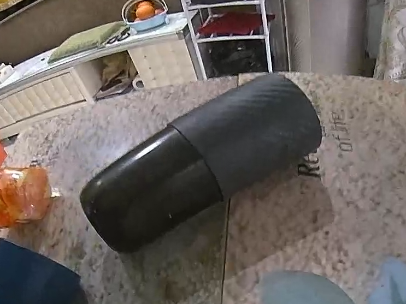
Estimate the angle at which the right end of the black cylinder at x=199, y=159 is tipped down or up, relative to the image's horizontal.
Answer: 32° up
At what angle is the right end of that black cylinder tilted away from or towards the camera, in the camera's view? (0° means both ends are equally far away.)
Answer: 12° away from the camera
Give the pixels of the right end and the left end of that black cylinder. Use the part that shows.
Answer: x=309, y=100 and x=98, y=232
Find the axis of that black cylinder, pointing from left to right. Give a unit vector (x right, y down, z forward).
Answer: [0.82, -0.54, 0.20]
